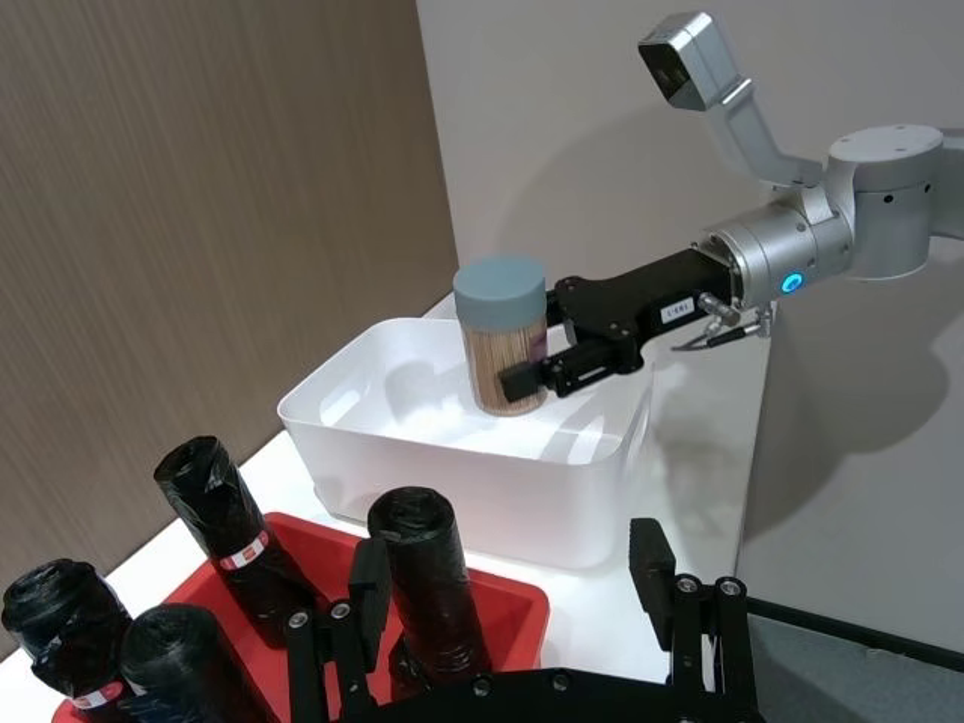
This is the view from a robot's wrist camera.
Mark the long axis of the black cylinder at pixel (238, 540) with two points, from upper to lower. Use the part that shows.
(179, 447) and (299, 633)

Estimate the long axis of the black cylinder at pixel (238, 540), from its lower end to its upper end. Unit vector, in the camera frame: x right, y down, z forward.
x=-0.29, y=-0.85, z=-0.43

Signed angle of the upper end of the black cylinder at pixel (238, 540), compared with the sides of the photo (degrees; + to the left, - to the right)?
33

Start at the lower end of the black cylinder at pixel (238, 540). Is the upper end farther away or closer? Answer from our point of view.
Closer.

